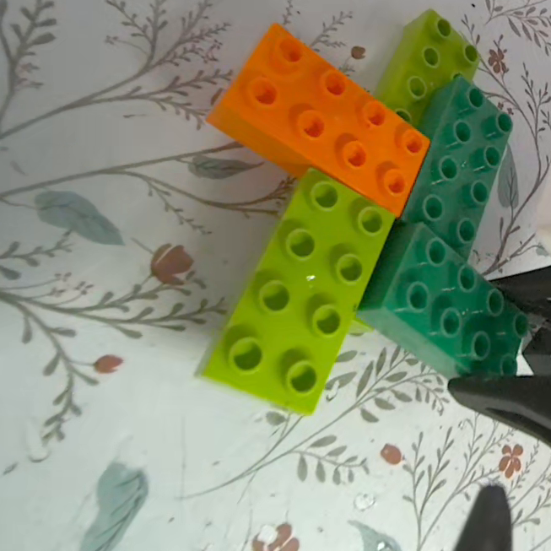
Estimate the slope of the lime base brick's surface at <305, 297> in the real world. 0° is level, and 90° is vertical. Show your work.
Normal (right, down, forward): x=0.17, y=-0.14, z=-0.98
Up: x=0.34, y=-0.08, z=-0.94
Result: 10 deg
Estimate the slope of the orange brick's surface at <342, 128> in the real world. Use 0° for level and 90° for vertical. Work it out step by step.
Normal (right, down, forward): x=0.25, y=-0.06, z=-0.97
Up: x=0.34, y=-0.08, z=-0.94
Result: 5 deg
